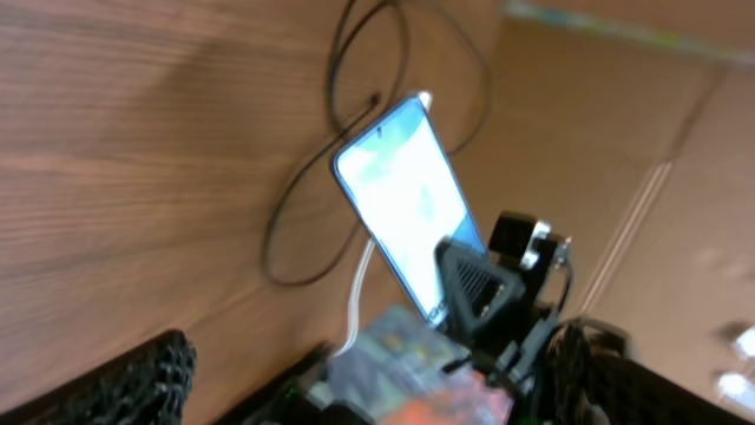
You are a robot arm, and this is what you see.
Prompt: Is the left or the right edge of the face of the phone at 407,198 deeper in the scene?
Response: the right edge

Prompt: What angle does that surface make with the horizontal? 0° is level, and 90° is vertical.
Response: 33°

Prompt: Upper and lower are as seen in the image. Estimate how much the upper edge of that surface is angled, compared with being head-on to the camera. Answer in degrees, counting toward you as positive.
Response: 12

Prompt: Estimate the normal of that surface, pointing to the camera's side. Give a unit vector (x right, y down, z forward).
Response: [0.55, 0.19, -0.82]

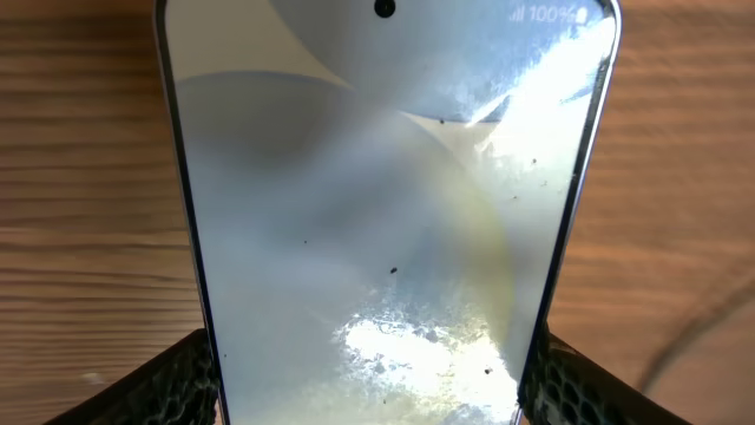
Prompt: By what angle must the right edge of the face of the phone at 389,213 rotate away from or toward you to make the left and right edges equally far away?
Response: turn it toward me by 2°

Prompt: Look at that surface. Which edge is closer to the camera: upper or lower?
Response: the upper edge

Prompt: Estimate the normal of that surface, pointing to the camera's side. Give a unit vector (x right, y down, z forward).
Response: [0.01, 0.35, -0.94]

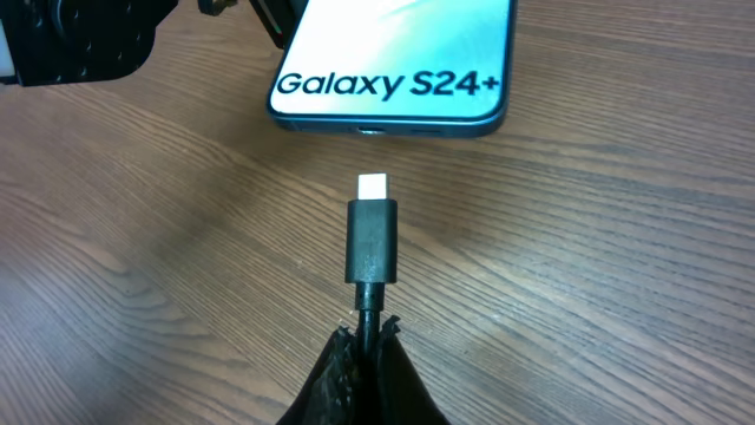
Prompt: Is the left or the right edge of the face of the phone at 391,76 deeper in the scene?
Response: the left edge

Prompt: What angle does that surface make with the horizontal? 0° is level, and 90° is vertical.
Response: 6°

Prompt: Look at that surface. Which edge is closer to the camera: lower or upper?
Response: the lower edge

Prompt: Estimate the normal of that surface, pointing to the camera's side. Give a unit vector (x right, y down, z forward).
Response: [-0.22, -0.38, -0.90]

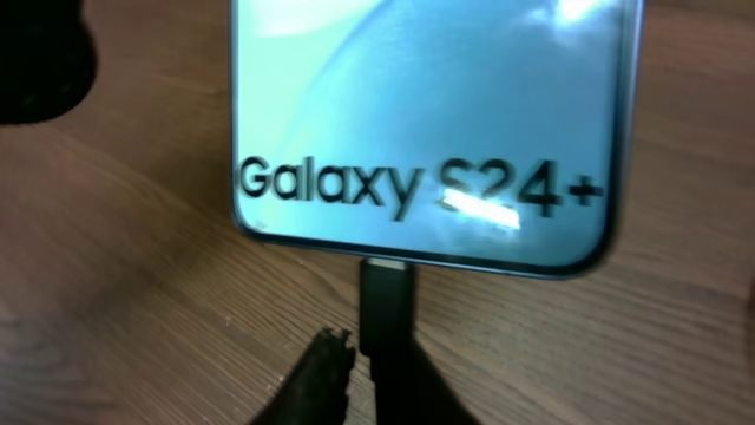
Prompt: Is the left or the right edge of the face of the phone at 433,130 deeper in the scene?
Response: the left edge

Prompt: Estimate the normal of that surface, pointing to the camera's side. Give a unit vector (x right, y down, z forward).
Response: [-0.41, 0.11, -0.91]

